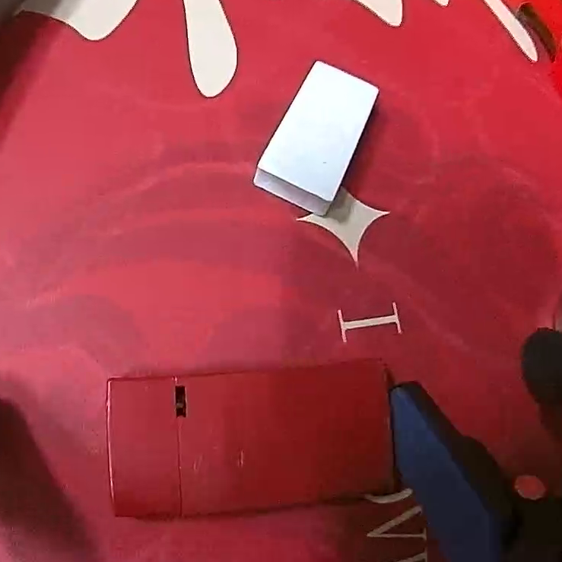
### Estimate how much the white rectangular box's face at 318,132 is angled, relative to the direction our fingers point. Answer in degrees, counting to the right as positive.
-2

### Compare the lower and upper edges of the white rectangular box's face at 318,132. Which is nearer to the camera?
The lower edge.

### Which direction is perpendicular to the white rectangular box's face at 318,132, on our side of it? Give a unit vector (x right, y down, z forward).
x=0.18, y=-0.32, z=-0.93

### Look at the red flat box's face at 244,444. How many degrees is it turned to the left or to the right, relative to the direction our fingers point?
2° to the left.

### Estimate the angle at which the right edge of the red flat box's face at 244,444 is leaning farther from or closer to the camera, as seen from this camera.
7° farther from the camera.

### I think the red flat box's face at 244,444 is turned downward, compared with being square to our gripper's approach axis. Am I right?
Nope.

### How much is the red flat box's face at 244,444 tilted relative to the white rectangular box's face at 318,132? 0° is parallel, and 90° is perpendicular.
1°.

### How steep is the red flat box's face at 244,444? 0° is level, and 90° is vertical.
1°.

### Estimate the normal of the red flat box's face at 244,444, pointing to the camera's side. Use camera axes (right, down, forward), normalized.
x=0.18, y=-0.30, z=-0.94

